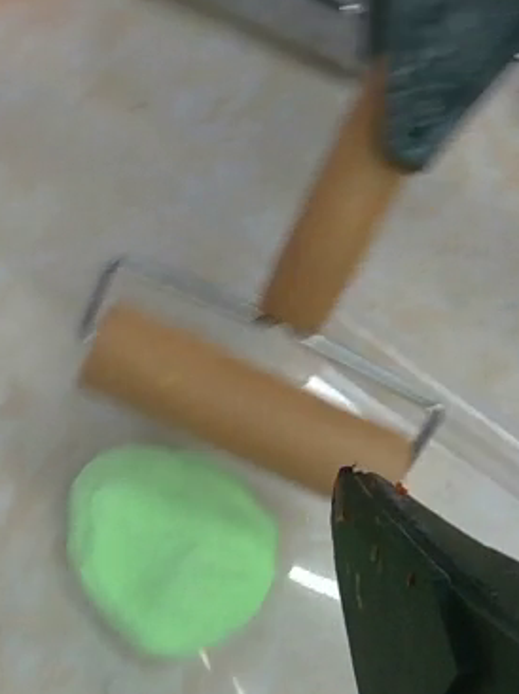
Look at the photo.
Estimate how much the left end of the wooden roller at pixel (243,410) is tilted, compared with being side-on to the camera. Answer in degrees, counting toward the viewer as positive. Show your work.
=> Ends: left (90,341); right (402,482)
Axis, right to left (right, down, forward): x=-0.91, y=-0.41, z=0.01
Result: 0
